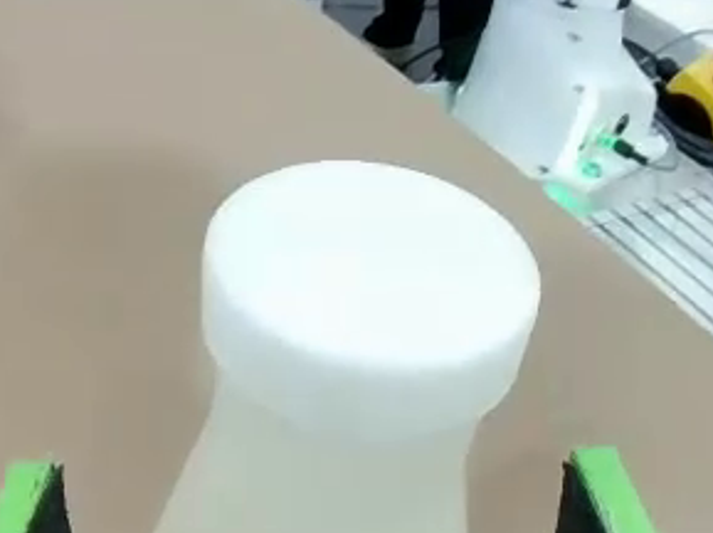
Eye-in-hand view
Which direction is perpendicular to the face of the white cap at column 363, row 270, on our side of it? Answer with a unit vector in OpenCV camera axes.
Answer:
x=0.16, y=-0.79, z=-0.59
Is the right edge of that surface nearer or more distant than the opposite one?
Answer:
More distant.
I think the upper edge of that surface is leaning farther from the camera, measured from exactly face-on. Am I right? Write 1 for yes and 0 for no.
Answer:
1
